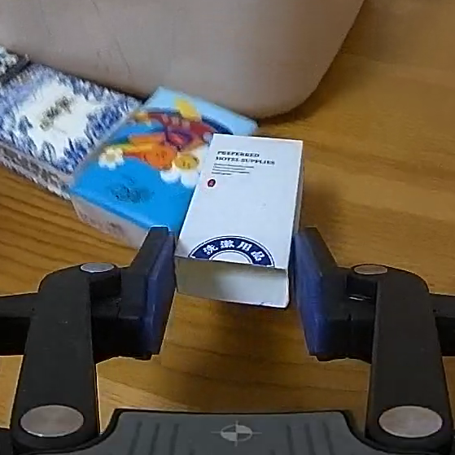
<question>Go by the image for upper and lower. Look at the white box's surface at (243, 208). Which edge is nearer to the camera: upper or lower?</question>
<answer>The lower edge</answer>
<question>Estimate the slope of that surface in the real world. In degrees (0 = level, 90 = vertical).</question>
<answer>11 degrees</answer>
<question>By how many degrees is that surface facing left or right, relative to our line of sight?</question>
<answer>Left by 5 degrees</answer>
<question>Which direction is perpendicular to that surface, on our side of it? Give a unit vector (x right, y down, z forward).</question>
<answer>x=-0.07, y=-0.75, z=-0.66</answer>
